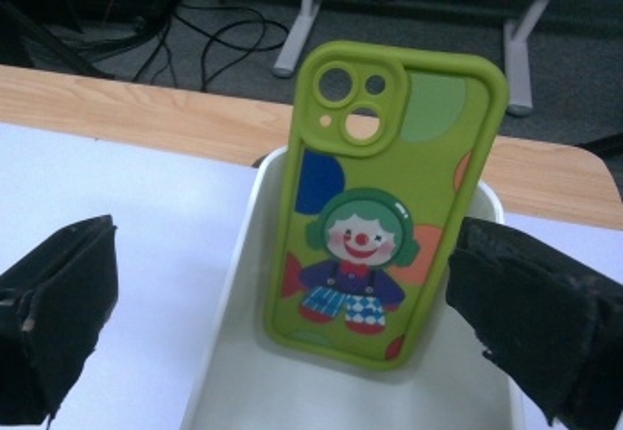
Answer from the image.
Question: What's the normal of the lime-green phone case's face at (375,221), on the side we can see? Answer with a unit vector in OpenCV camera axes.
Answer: x=-0.09, y=0.42, z=-0.90

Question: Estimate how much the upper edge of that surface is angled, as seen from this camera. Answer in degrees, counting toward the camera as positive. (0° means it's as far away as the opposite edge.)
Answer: 25

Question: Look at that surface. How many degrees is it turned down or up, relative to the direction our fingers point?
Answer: down by 7°

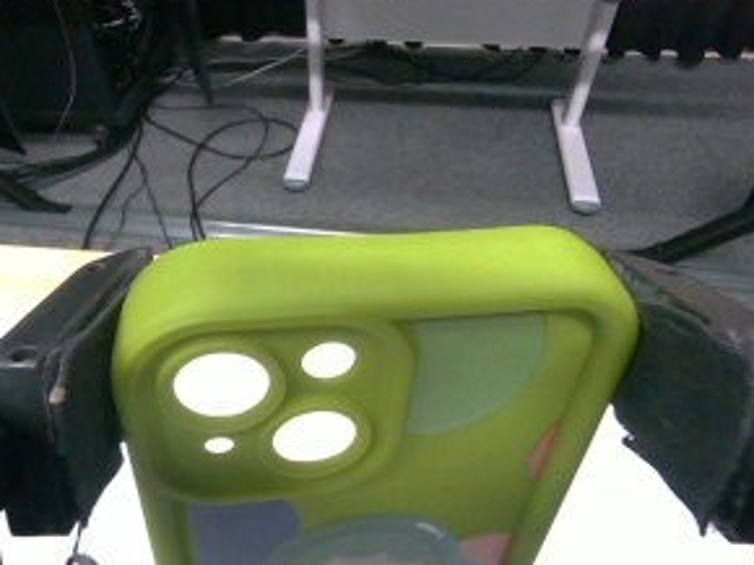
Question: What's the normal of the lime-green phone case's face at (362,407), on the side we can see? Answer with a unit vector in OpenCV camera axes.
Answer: x=0.21, y=0.54, z=-0.81

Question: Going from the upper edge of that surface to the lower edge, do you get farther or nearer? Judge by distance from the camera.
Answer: farther

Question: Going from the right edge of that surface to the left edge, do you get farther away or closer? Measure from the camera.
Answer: closer

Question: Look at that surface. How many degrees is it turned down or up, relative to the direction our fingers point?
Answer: down by 12°

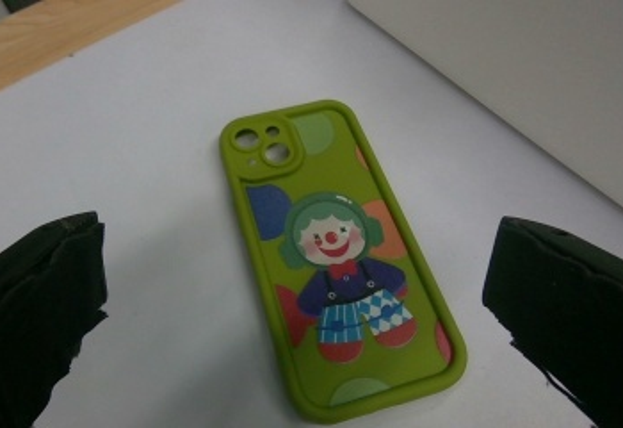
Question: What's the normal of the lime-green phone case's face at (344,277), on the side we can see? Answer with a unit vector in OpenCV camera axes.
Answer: x=0.11, y=-0.43, z=-0.89

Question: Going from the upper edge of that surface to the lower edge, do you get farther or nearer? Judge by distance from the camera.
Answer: nearer

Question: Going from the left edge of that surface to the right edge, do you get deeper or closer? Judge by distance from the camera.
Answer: deeper

